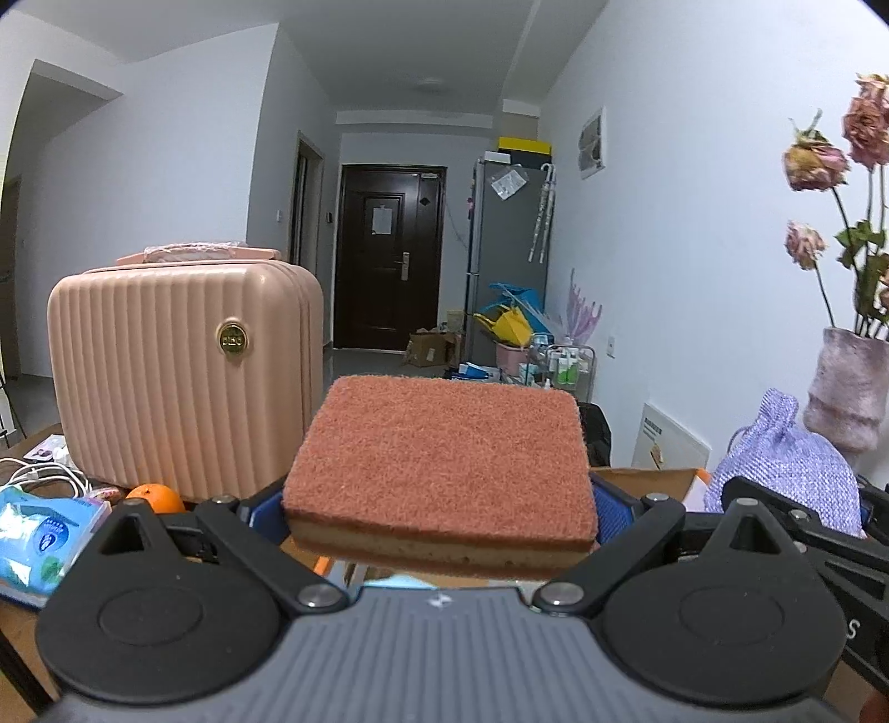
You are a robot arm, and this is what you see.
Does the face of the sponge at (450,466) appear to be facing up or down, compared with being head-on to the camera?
Up.
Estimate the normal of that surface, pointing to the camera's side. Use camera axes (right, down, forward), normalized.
[0.03, -0.82, -0.56]
